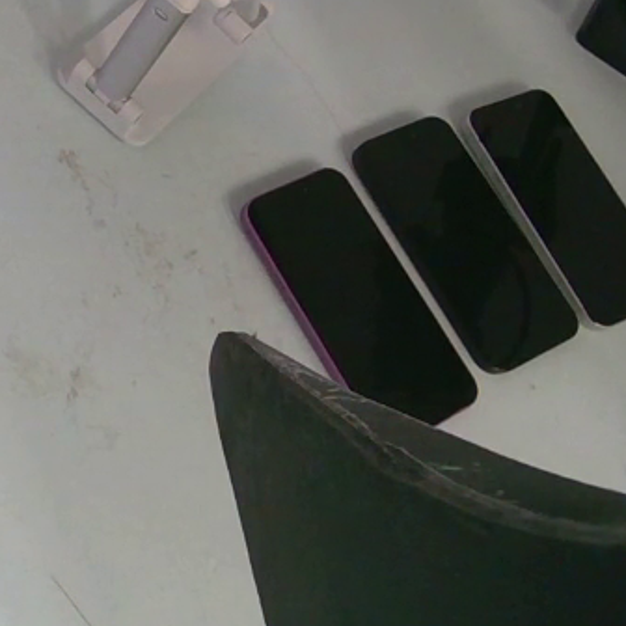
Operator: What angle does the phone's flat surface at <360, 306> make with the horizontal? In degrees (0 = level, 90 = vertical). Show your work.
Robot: Normal (right, down, forward): (0.49, -0.28, -0.82)
Up: (0.50, -0.31, -0.81)
Result: 2 deg
